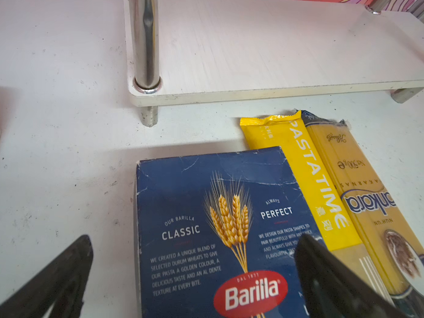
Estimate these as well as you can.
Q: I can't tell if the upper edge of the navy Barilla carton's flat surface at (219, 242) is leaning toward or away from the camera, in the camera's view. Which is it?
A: Away from the camera
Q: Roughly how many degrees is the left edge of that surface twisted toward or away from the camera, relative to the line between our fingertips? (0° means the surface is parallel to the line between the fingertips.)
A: 8° toward the camera
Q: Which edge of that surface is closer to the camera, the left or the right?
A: The left edge
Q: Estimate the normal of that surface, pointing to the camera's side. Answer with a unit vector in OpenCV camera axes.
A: (0.22, -0.48, -0.85)
